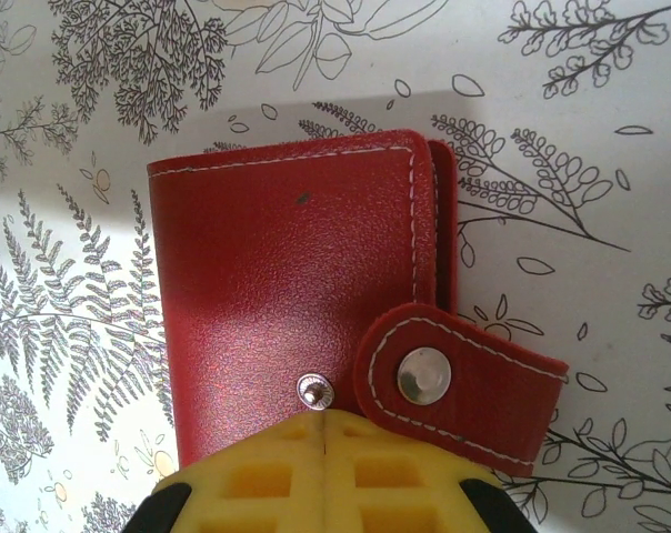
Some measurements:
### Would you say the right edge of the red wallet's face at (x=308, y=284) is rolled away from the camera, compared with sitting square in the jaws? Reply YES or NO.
NO

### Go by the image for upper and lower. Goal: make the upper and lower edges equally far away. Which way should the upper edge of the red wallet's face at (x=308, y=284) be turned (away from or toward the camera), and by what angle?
Turn it 13° away from the camera

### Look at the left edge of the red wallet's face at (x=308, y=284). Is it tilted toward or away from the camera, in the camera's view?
Away

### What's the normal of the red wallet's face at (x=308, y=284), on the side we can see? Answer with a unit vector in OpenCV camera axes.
[-0.42, 0.16, -0.89]

